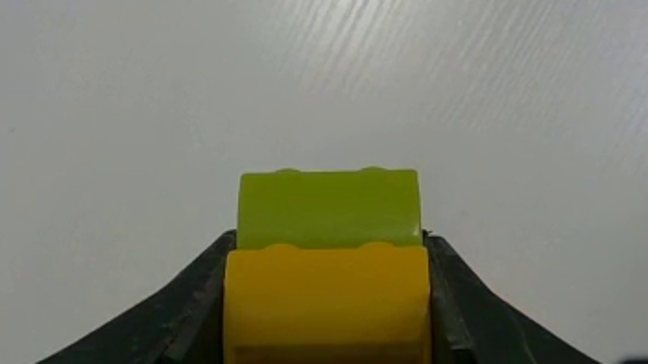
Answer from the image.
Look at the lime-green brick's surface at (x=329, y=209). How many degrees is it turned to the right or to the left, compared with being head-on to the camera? to the left by 2 degrees
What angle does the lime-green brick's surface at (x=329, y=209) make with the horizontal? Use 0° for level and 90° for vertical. 36 degrees
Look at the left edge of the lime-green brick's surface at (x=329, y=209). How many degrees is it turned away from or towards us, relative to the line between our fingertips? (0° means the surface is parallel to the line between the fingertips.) towards us by 1 degree
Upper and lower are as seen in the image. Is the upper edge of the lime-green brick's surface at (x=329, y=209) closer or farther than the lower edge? farther
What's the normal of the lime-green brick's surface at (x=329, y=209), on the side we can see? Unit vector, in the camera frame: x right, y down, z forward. x=-0.03, y=-0.50, z=-0.86
